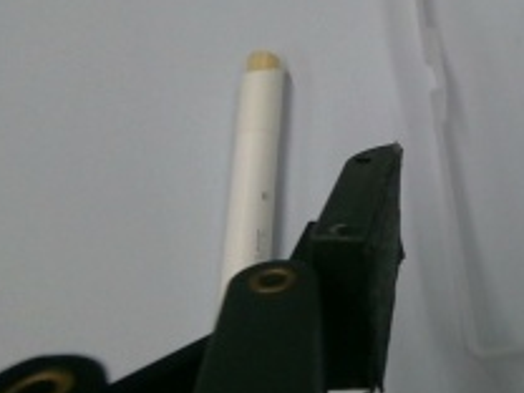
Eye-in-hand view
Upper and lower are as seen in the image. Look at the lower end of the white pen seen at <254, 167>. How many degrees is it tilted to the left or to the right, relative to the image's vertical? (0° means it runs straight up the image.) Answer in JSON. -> {"direction": "left", "degrees": 5}
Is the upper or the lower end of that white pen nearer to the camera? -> lower
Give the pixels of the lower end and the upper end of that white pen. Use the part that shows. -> <243, 286> and <266, 52>
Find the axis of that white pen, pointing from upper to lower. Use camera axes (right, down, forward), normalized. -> [-0.07, 0.96, -0.27]
